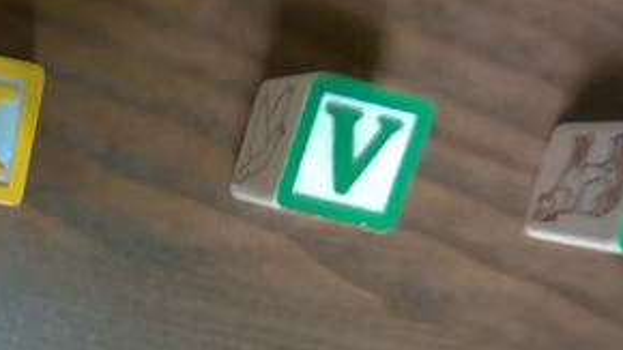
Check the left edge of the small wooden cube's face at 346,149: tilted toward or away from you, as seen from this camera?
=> toward
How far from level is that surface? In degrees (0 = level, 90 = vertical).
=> 1 deg
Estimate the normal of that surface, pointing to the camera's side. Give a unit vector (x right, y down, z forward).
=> (0.42, 0.08, -0.91)
